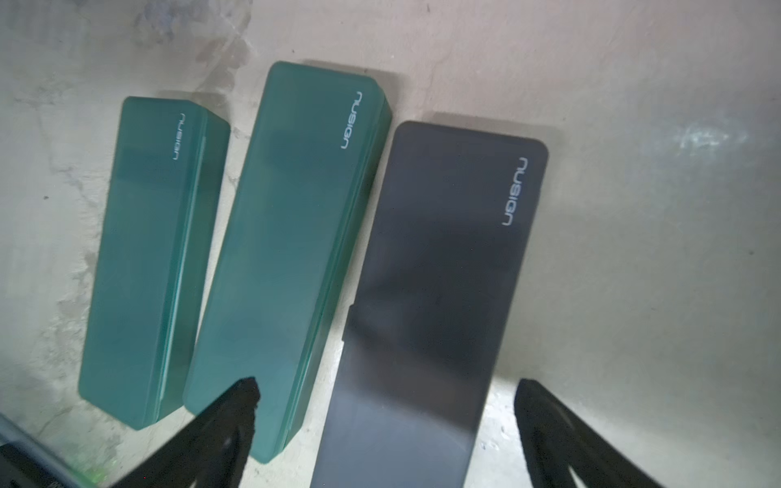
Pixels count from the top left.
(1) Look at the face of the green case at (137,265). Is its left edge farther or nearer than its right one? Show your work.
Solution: Normal (right, down, forward): x=-0.23, y=-0.03, z=-0.97
Result: Farther.
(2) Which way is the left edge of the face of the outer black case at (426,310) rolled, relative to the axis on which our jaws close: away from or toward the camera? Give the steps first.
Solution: Normal (right, down, forward): x=-0.25, y=-0.03, z=-0.97
Line between the fingertips: x=1.00, y=0.01, z=0.01
Result: Away from the camera.
